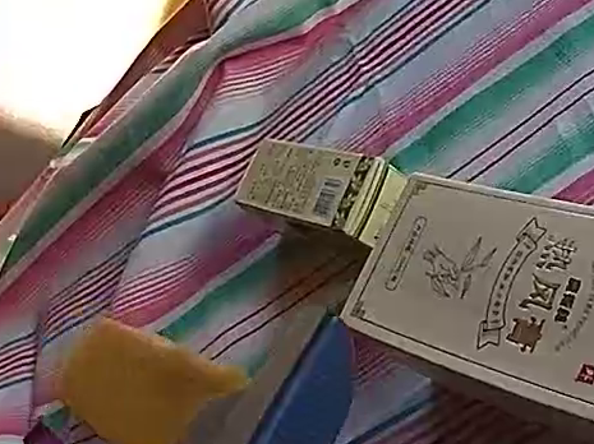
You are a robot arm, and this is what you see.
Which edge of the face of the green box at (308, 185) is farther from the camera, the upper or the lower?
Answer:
upper
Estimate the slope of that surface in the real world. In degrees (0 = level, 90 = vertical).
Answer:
3 degrees
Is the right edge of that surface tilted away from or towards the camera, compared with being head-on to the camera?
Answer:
towards
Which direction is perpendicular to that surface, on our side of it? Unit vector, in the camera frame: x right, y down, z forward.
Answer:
(-0.66, -0.41, -0.63)
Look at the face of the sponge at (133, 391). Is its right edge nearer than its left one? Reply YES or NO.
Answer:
YES
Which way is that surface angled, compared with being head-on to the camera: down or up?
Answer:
up
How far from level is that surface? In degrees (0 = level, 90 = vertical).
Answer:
15 degrees
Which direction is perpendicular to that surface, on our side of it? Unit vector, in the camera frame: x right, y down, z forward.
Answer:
(-0.46, -0.44, -0.77)
